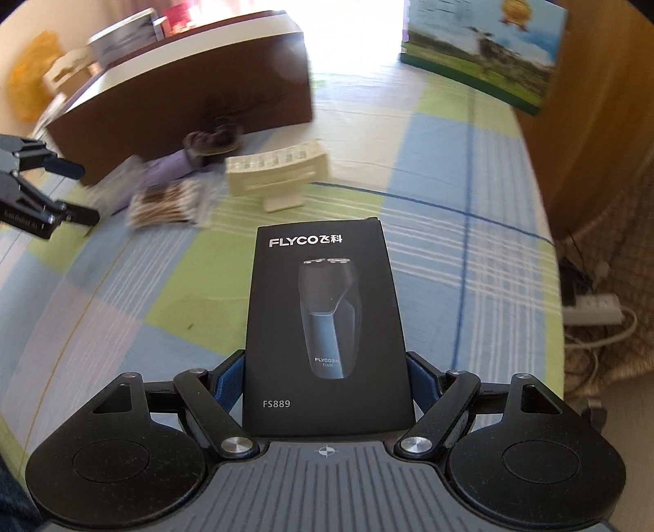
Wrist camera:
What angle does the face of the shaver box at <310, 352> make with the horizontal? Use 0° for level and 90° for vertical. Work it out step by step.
Normal (right, down, forward): (-0.06, -0.56, -0.82)
Up: (-0.05, -0.55, -0.83)
Result: 1°.
